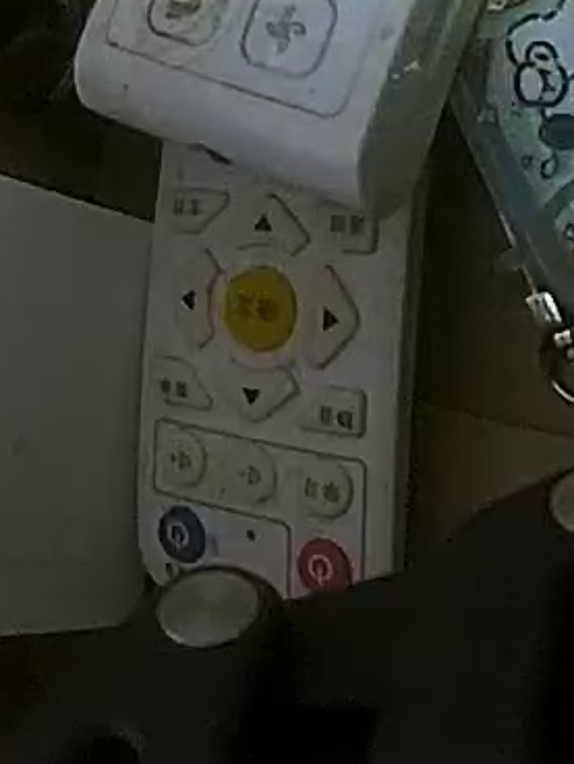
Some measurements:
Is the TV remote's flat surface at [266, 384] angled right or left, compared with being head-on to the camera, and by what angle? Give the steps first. Normal (right, down, forward): (-0.50, 0.06, -0.86)
Result: 31 degrees left.
